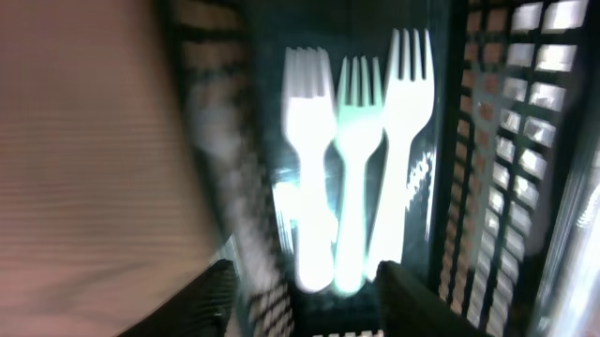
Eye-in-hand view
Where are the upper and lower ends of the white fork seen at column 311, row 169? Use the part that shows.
column 308, row 48 and column 315, row 291
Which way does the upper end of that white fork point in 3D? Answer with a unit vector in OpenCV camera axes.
x=-0.04, y=-0.90, z=-0.43
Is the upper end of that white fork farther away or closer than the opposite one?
Closer.
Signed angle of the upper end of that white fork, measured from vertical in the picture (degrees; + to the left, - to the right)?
2
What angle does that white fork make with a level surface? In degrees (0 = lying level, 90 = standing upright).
2°.
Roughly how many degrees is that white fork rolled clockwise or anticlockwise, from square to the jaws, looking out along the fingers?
3° anticlockwise.
